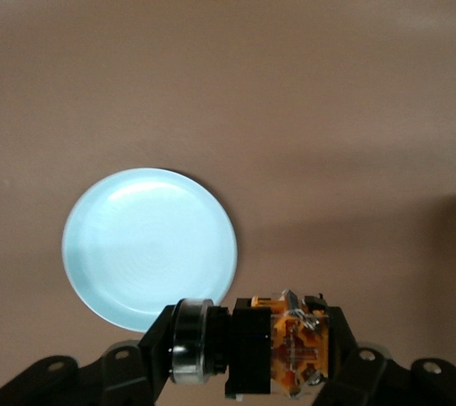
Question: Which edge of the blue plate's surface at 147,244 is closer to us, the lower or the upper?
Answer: upper

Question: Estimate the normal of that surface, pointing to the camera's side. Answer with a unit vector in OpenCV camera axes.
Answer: x=-0.04, y=0.13, z=-0.99

